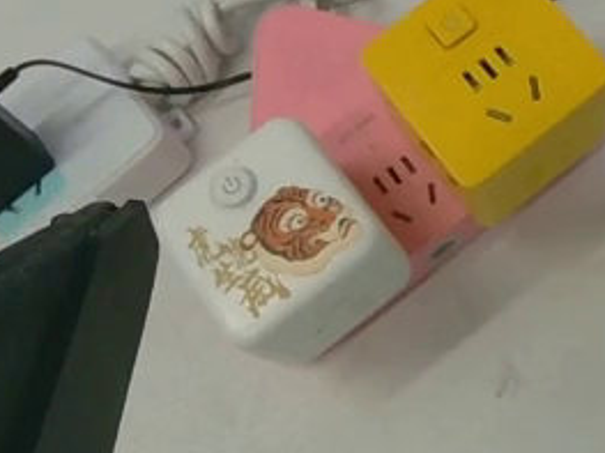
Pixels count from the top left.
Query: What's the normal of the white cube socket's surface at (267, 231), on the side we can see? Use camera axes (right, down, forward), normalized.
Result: x=-0.26, y=-0.24, z=-0.94
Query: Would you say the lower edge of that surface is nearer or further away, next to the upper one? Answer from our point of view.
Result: Nearer
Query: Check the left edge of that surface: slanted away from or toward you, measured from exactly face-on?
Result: Away
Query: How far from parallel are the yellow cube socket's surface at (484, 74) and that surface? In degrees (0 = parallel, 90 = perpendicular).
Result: 1 deg
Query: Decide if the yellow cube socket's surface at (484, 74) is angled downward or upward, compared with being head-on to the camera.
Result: Up
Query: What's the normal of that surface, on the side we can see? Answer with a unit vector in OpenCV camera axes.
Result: x=-0.26, y=-0.23, z=-0.94
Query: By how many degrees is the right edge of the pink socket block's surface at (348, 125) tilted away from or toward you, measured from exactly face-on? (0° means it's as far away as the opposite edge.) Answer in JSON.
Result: {"direction": "toward", "degrees": 15}
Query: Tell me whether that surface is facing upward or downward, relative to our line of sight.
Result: Up
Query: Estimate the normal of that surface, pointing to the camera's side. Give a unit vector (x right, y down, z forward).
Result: x=-0.29, y=-0.24, z=-0.93
